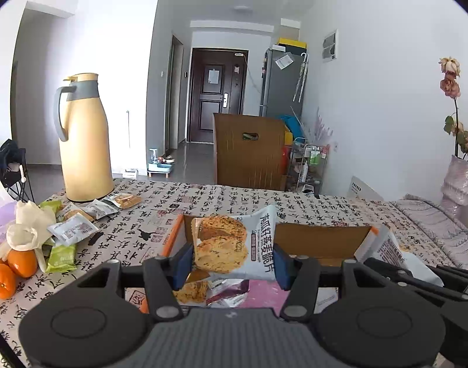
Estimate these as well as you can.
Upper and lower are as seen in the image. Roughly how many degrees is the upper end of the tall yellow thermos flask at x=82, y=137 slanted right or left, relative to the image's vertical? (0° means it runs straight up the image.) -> left by 6 degrees
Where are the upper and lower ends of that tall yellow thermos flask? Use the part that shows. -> x=79, y=73 and x=93, y=199
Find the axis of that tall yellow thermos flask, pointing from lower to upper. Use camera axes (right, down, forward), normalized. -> (-0.01, -0.94, -0.33)
